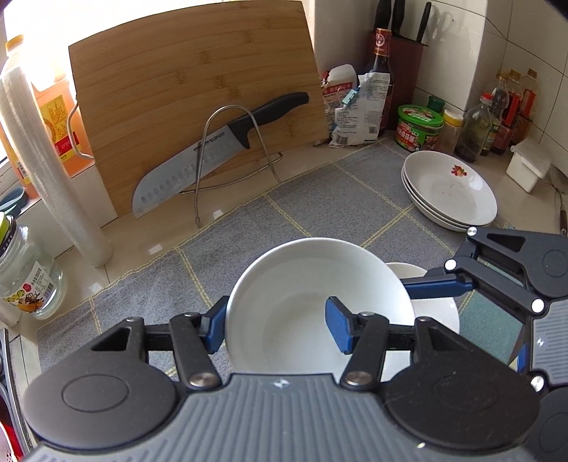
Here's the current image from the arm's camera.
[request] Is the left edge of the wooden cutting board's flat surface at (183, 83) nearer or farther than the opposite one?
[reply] nearer
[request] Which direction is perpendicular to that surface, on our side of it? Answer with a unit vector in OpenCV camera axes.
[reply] x=0.51, y=0.33, z=-0.80
